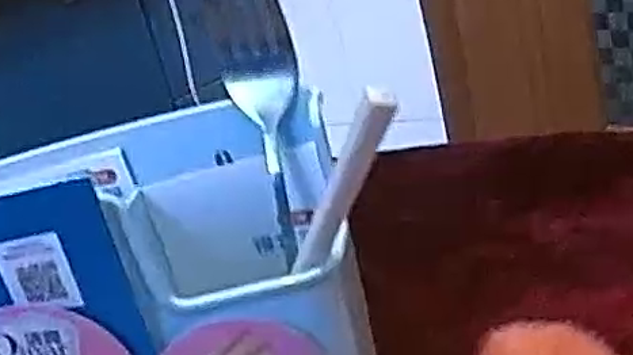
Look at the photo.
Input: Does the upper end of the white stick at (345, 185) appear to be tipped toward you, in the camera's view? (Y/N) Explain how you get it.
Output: Ends: upper (386, 93); lower (304, 277)
Axis, lower to upper (right, down, forward): [0.26, -0.66, -0.71]
Result: Y
